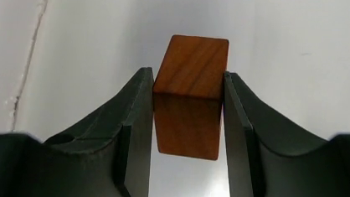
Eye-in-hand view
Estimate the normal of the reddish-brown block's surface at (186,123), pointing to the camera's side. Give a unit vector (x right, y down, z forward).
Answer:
x=-0.18, y=0.72, z=-0.67
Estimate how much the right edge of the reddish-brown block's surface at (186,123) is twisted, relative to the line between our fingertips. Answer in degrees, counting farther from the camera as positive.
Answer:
-8
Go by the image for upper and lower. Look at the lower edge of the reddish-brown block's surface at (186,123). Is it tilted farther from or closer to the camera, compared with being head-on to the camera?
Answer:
Farther
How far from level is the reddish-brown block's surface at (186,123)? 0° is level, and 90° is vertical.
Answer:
48°
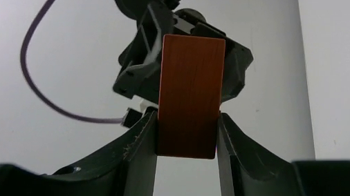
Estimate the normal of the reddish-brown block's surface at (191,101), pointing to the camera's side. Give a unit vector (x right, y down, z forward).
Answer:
x=-0.07, y=0.12, z=-0.99
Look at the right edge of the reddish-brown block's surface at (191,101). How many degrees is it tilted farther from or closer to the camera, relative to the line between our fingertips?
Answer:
1° farther
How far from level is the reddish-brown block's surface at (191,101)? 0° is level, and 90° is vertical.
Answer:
85°
